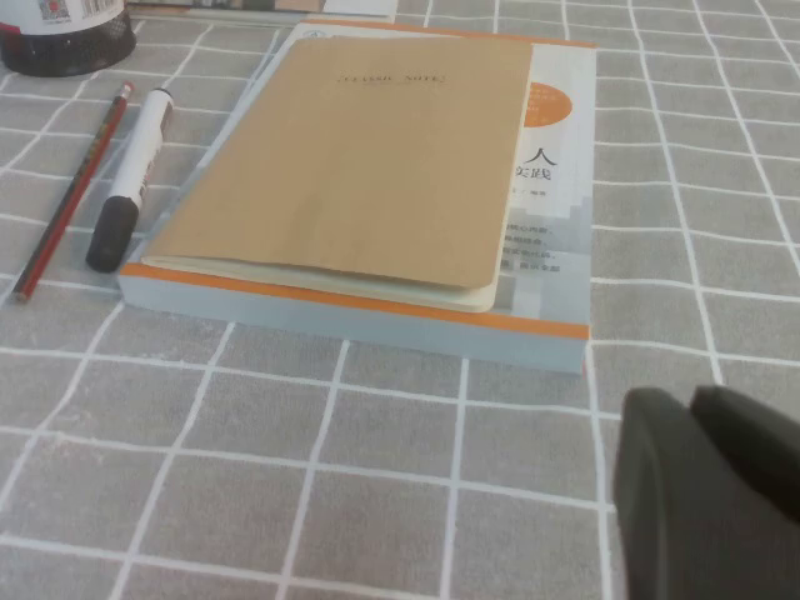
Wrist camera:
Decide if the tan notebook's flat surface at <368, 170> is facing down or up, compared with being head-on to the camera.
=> Up.
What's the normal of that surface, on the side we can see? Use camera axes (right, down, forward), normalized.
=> [0.01, -0.73, -0.69]
